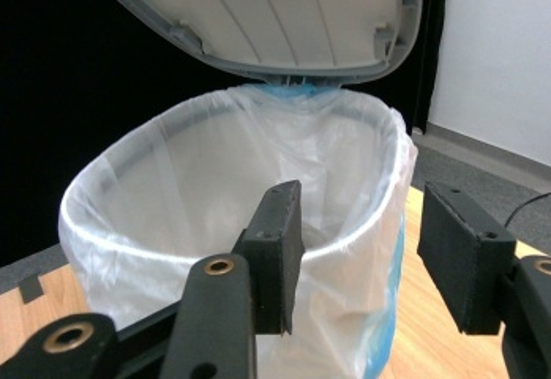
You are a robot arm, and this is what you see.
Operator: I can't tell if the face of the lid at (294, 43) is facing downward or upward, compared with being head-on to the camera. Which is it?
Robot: Down
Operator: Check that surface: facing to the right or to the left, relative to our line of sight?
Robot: Left
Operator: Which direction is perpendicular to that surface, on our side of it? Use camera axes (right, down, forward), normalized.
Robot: x=-0.22, y=0.96, z=-0.19
